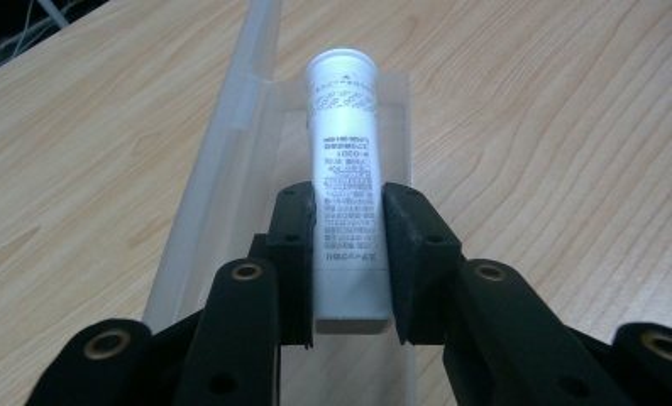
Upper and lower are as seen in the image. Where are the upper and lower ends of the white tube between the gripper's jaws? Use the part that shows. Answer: (339, 49) and (359, 326)
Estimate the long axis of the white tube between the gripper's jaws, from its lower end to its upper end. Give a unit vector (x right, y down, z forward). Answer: [-0.05, -0.92, 0.39]
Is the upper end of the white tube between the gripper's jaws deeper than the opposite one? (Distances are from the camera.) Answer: yes
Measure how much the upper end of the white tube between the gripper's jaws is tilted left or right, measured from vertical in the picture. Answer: left by 4 deg
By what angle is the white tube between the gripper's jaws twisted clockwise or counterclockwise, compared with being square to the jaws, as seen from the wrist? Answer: counterclockwise by 2 deg
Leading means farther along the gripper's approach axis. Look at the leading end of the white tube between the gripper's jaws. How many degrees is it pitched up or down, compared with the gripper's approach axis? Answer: up by 50 deg
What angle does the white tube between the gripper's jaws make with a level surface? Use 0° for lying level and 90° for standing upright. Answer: 8 deg
